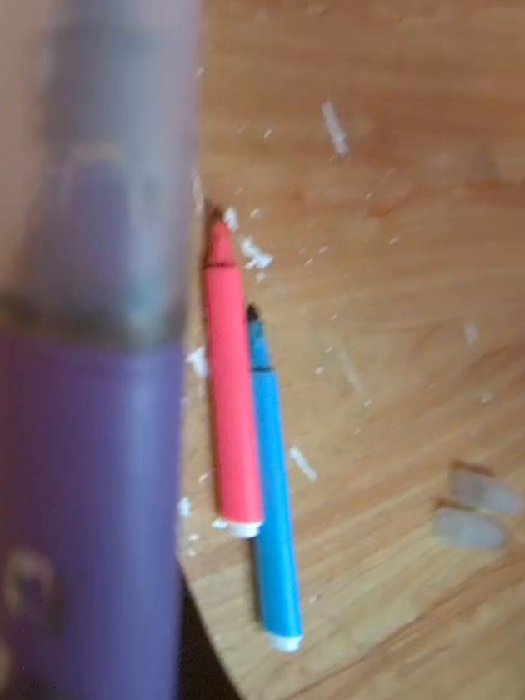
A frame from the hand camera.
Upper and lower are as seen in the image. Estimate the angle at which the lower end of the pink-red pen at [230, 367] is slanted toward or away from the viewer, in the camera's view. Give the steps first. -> Ends: lower [244, 537]; upper [218, 219]
Axis, upper to lower (right, down, forward): x=0.05, y=1.00, z=0.05
Result: Away by 5 deg.
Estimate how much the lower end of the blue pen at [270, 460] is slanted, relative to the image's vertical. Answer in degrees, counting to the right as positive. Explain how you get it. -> Ends: lower [285, 652]; upper [259, 305]
Result: 4
